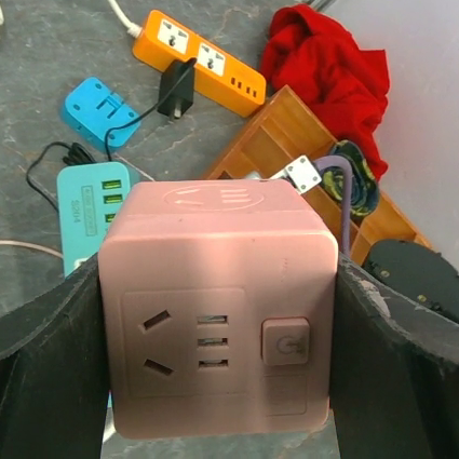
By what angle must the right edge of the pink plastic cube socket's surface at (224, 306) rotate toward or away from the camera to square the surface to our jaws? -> Turn it toward the camera by 3°
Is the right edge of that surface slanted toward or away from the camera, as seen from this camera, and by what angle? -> Away by 3°
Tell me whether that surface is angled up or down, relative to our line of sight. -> Down
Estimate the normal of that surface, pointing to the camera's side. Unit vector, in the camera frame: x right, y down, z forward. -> (0.05, 0.30, -0.95)
